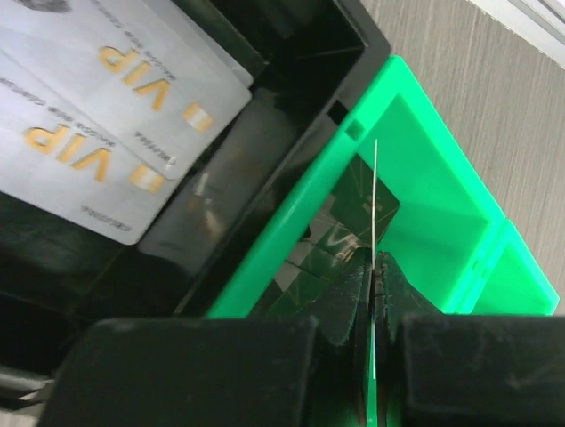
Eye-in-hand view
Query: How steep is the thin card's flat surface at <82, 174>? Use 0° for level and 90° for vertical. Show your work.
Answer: Normal (right, down, forward): x=0.44, y=0.31, z=-0.84
Up: x=0.48, y=0.19, z=-0.86
Result: 7 deg
